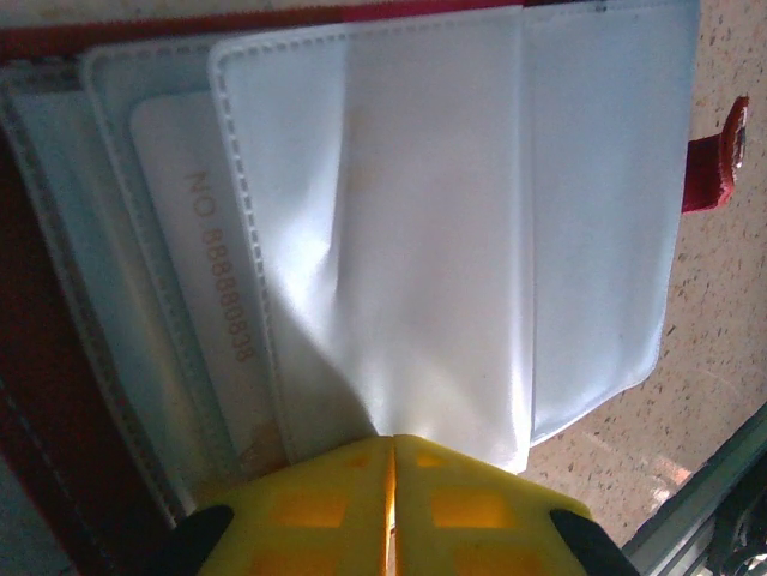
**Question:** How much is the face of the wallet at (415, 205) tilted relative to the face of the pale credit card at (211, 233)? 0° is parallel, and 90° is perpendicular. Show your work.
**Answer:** Normal (right, down, forward): x=0.58, y=0.24, z=-0.78
Other normal: x=0.43, y=0.29, z=-0.85
Result: 10 degrees

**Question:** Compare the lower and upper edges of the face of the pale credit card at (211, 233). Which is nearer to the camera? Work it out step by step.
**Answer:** Normal (right, down, forward): x=0.43, y=0.29, z=-0.85
Result: The upper edge

